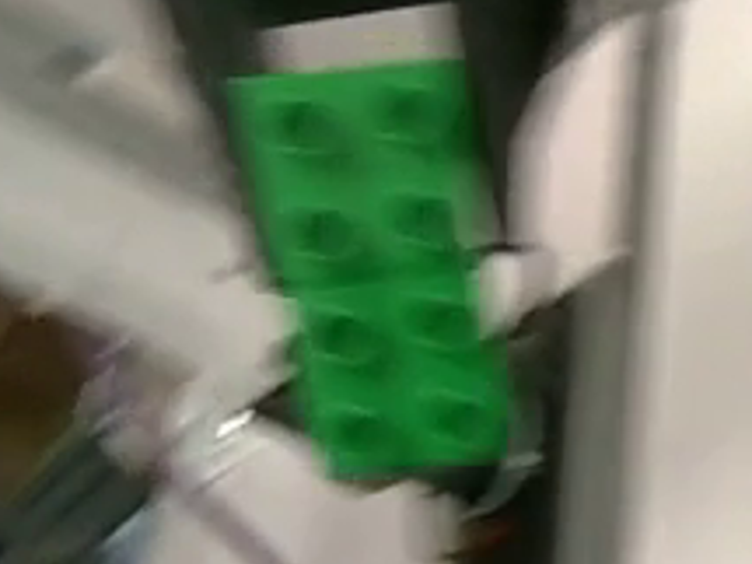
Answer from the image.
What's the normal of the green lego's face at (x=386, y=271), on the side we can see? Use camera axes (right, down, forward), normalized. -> (-0.10, 0.05, -0.99)
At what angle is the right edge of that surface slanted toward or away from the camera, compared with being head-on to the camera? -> Toward by 5°
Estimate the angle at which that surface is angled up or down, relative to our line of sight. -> Down by 2°
